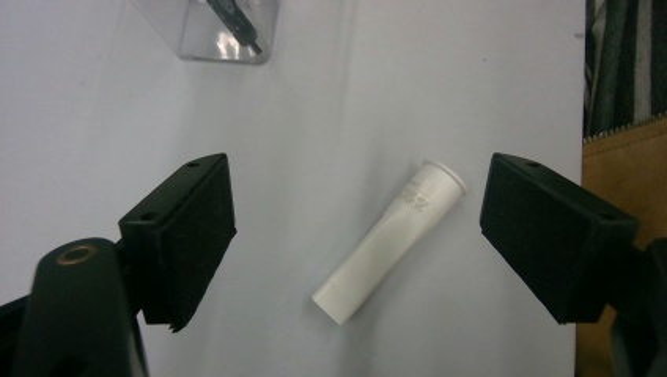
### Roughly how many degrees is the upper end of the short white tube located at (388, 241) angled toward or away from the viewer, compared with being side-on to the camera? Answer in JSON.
{"direction": "away", "degrees": 3}

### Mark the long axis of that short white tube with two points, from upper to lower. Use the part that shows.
(451, 170) and (325, 312)

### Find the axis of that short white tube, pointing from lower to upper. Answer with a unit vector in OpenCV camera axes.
x=0.67, y=-0.74, z=0.06

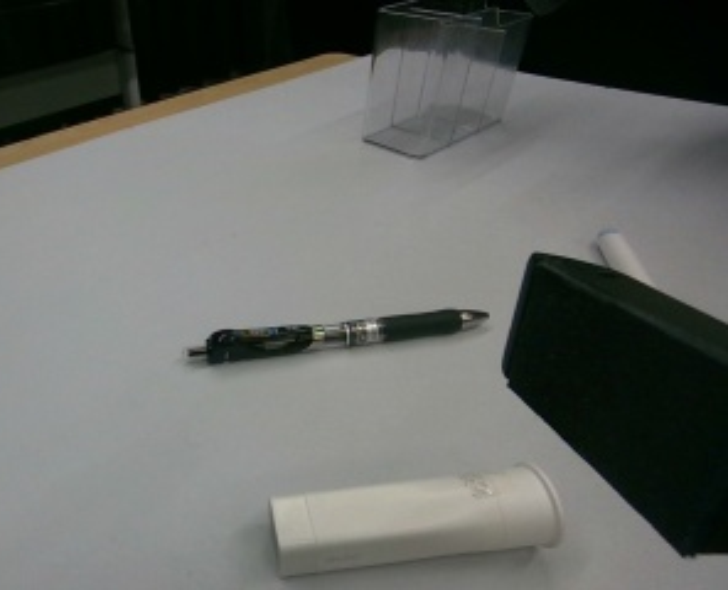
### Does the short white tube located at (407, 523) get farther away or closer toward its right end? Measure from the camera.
farther away

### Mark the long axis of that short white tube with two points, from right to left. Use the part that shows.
(560, 506) and (272, 538)

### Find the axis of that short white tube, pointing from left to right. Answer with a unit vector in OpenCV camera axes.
x=0.96, y=-0.12, z=0.26

